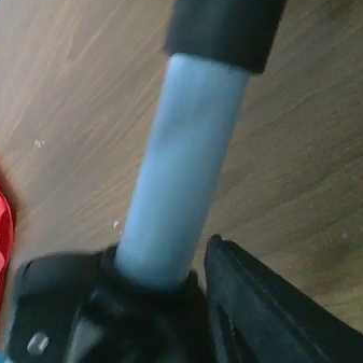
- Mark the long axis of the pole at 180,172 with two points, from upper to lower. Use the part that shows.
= 212,60 and 146,286
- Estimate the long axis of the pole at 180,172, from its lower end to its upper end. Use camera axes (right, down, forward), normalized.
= (0.28, -0.94, -0.20)
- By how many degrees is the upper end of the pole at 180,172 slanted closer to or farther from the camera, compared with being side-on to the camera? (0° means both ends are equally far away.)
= 11 degrees closer
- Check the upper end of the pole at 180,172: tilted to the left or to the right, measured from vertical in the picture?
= right
